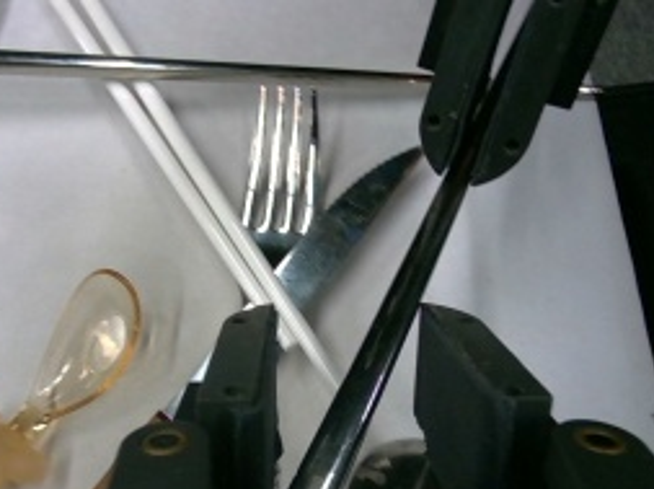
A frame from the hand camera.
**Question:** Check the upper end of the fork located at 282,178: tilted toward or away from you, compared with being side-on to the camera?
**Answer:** away

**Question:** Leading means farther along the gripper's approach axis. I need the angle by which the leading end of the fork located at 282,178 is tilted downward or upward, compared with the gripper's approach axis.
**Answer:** up by 47 degrees

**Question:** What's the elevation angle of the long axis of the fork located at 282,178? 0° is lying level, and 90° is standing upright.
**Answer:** 4 degrees

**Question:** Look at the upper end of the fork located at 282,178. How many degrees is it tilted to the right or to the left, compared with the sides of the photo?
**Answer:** right by 6 degrees

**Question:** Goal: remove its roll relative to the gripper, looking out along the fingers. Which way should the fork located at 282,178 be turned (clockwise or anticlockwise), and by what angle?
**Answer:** turn it anticlockwise by 5 degrees

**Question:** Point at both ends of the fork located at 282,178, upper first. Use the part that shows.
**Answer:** 291,86 and 273,265

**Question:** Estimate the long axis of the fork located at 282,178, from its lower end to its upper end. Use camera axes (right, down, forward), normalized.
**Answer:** (0.04, -0.84, 0.54)

